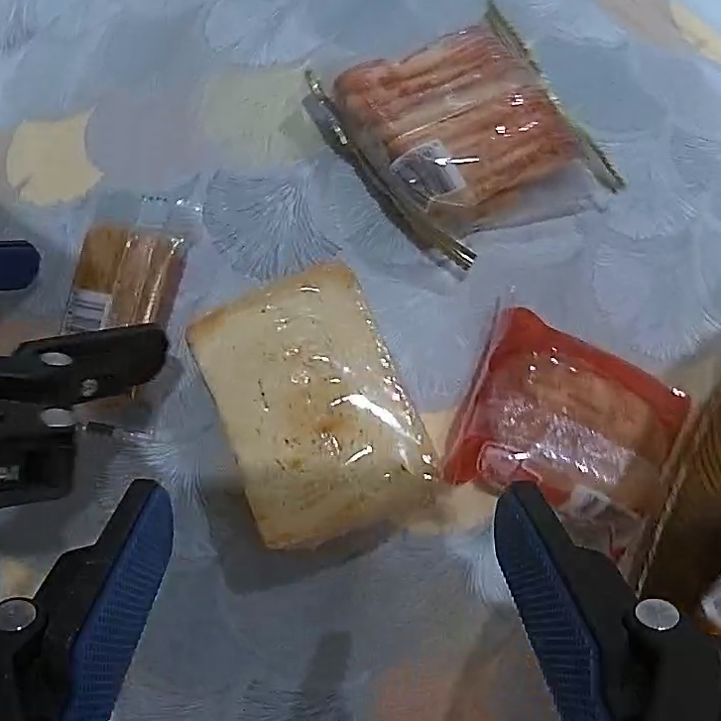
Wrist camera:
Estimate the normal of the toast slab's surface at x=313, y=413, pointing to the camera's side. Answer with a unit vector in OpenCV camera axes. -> (-0.04, -0.18, -0.98)
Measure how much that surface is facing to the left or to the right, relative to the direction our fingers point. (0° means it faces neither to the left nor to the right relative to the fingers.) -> to the left by 7 degrees
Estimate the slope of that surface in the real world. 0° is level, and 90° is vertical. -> 2 degrees
